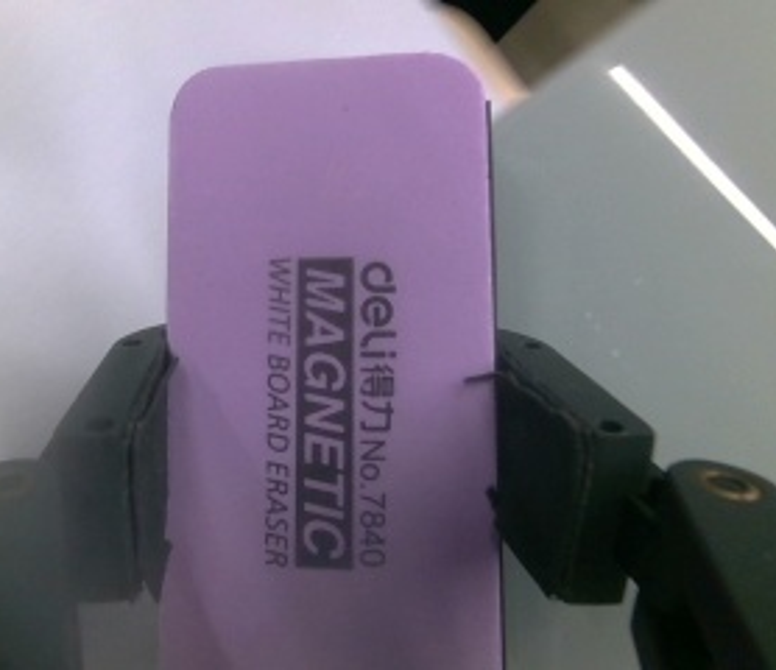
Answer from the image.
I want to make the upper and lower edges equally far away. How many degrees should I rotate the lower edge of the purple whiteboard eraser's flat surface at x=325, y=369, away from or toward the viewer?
turn it away from the viewer by 3°
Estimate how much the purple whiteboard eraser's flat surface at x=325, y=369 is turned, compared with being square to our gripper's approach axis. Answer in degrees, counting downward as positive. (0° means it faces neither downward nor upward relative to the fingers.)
-25
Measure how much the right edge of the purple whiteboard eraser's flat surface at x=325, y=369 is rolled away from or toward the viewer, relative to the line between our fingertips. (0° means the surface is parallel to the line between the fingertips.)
toward by 7°
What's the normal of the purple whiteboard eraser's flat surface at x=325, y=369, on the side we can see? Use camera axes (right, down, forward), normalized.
(0.07, -0.11, -0.99)
